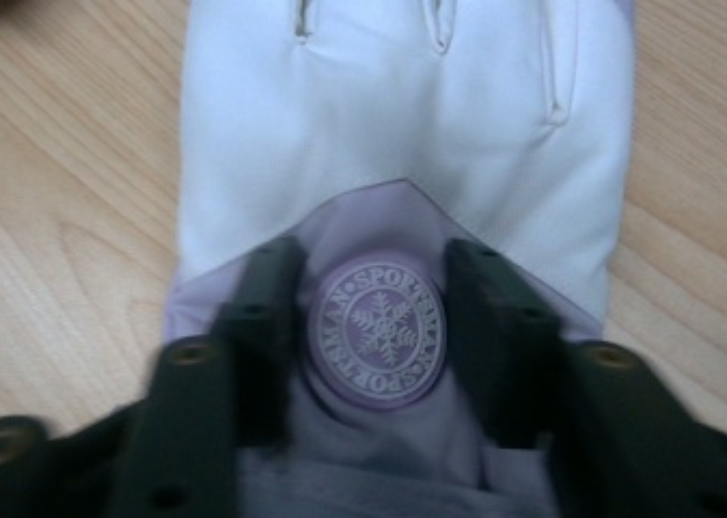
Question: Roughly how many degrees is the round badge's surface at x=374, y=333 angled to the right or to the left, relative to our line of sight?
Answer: 12 degrees right

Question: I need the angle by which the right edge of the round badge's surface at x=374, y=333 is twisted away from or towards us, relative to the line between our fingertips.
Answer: 6 degrees away

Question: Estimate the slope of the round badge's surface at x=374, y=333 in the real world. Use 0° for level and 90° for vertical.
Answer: 8 degrees

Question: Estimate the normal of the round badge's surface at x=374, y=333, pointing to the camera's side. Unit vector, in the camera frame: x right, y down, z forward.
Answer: (0.19, -0.23, -0.95)

